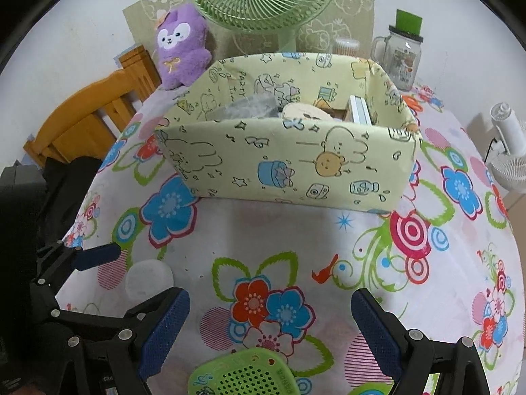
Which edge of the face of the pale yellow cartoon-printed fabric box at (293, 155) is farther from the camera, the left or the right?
left
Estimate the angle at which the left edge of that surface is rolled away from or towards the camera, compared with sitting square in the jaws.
away by 10 degrees
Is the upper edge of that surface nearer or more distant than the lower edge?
nearer
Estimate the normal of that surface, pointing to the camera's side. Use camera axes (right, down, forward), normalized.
[-0.20, 0.82, -0.54]
